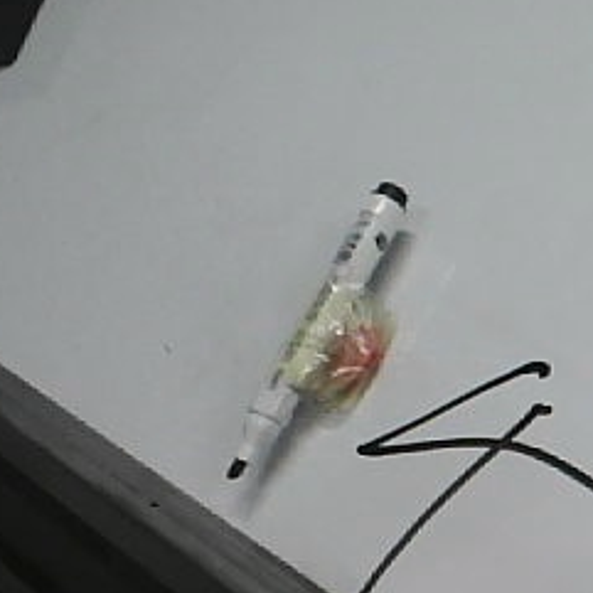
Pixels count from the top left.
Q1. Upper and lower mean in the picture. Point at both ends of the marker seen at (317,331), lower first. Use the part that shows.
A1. (233,480) and (399,187)

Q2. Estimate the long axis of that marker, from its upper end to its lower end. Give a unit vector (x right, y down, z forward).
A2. (-0.48, 0.86, -0.17)

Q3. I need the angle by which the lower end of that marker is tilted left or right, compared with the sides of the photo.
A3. Left by 30 degrees

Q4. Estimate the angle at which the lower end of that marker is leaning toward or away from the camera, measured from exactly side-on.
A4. Toward the camera by 9 degrees

